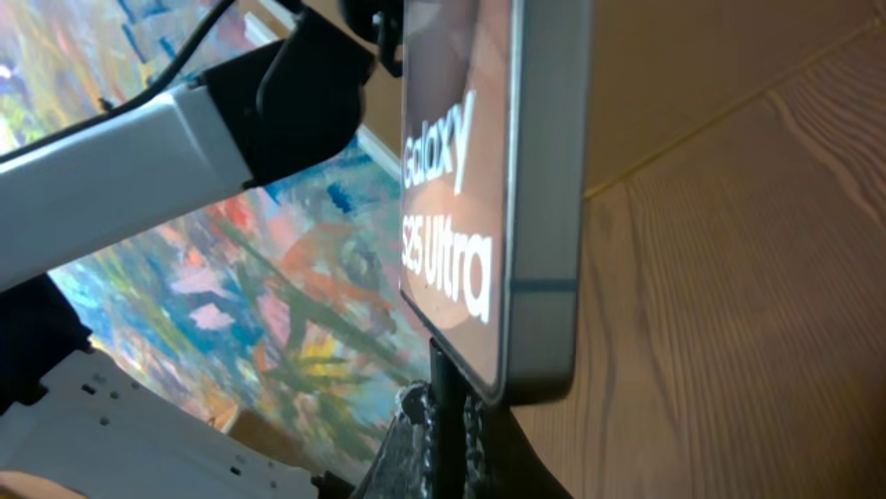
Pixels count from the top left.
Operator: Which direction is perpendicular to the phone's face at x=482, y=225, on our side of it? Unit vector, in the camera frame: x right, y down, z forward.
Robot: (-0.97, -0.02, -0.23)
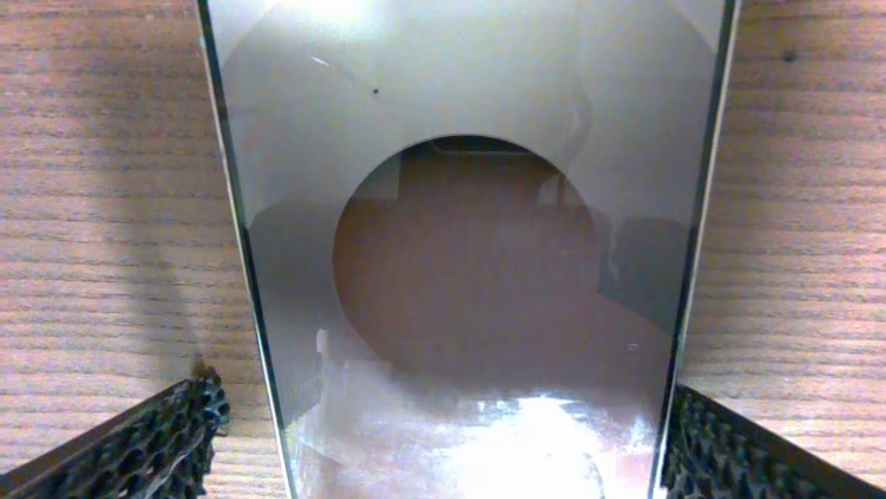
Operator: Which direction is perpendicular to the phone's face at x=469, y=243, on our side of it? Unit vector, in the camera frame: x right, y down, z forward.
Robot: (-0.01, 0.33, -0.94)
